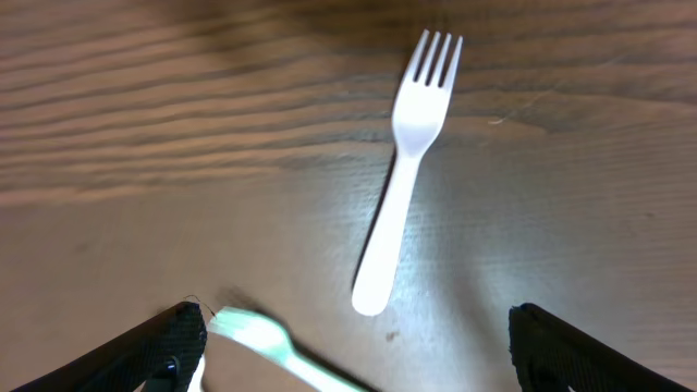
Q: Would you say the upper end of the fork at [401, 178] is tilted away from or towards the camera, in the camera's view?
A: towards
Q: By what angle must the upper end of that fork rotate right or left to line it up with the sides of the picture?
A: turn it left by 14°
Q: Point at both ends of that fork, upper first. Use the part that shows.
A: [437, 32] and [367, 315]
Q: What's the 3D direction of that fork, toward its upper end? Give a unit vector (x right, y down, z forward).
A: [0.18, -0.91, -0.37]
